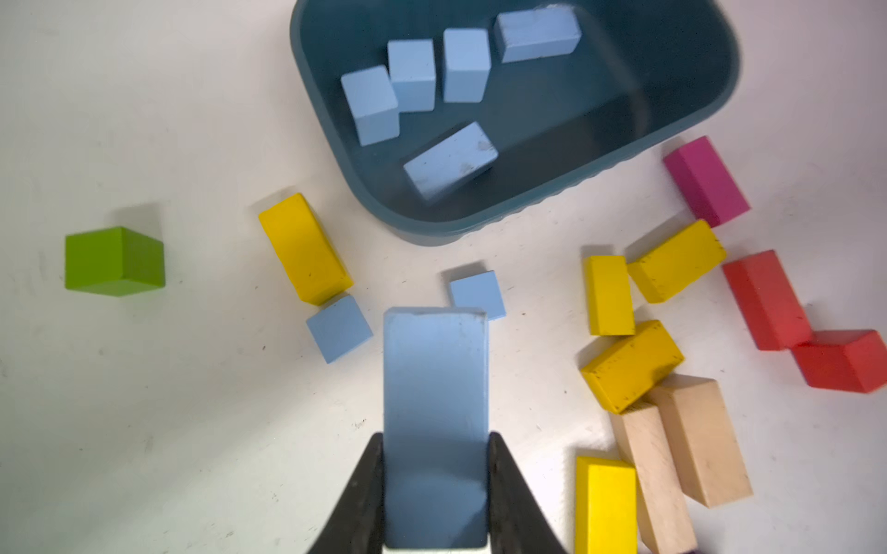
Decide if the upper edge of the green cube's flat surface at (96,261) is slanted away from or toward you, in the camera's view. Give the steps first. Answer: Normal (right, down, forward): x=0.07, y=-0.15, z=-0.99
Result: Away
